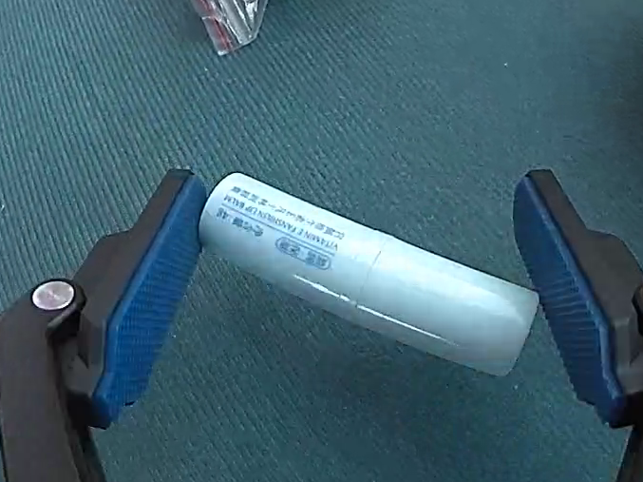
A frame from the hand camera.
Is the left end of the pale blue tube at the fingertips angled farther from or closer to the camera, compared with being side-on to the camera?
farther
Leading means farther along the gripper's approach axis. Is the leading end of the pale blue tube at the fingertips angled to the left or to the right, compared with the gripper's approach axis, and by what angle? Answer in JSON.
{"direction": "left", "degrees": 67}
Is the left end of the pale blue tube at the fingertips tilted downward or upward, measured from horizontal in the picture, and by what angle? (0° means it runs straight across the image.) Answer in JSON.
{"direction": "up", "degrees": 24}
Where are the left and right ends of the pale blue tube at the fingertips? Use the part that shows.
(205, 198) and (525, 343)
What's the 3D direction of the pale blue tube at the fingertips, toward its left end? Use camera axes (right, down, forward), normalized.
[-0.88, -0.43, 0.22]
